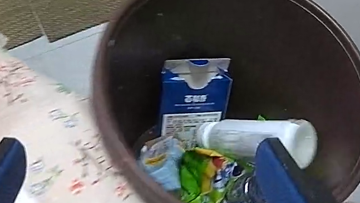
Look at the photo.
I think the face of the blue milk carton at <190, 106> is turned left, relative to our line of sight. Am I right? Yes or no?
no

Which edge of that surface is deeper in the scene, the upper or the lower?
lower

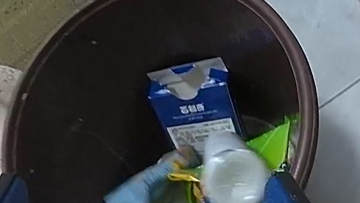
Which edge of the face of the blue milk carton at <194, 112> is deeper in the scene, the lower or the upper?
lower

